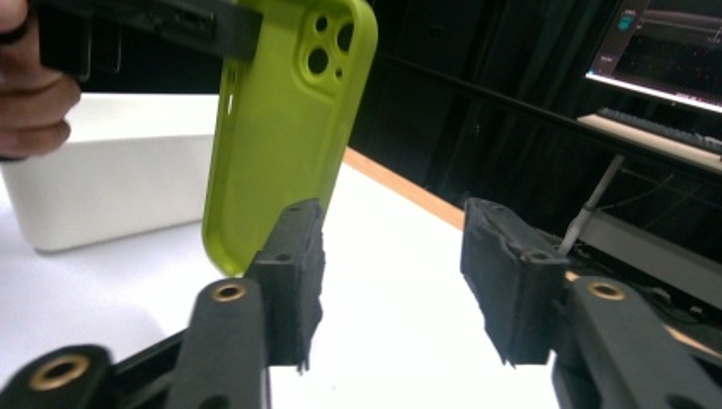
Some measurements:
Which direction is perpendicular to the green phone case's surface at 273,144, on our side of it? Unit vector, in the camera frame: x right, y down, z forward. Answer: x=-0.59, y=0.13, z=-0.79
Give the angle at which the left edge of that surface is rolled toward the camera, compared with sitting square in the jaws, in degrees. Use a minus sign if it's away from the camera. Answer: -37
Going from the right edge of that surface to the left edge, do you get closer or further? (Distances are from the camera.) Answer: further
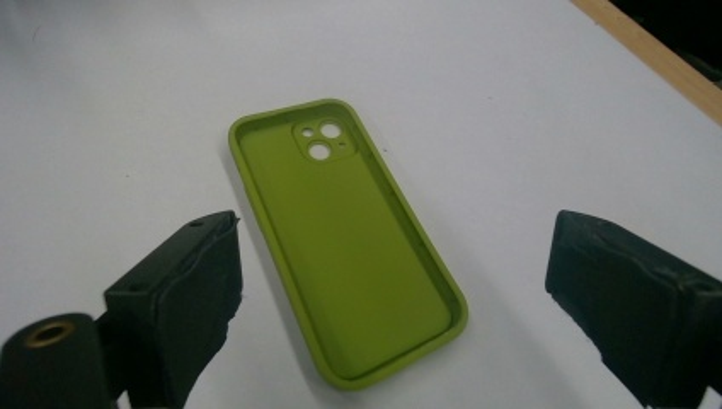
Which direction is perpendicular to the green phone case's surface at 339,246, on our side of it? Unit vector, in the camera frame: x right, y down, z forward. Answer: x=0.16, y=-0.49, z=-0.86
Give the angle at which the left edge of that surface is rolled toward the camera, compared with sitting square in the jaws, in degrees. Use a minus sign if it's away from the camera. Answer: 9
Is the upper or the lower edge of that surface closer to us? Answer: lower
